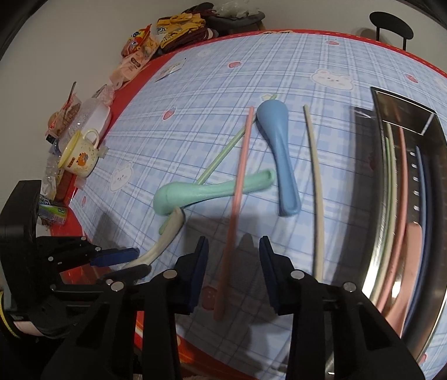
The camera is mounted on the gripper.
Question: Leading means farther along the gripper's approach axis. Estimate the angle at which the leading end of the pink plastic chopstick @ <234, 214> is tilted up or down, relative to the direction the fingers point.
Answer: Up by 57°.

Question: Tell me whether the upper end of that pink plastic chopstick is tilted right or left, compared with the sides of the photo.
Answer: Right.

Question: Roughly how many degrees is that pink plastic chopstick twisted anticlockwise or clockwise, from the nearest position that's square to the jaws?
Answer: Clockwise by 11°.

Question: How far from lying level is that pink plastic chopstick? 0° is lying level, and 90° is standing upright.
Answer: 1°.

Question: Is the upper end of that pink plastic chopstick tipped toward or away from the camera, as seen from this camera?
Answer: Away.

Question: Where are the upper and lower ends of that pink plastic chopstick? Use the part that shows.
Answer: <251, 106> and <217, 320>

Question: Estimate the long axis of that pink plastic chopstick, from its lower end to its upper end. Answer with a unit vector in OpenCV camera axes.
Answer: (0.17, -0.93, 0.33)

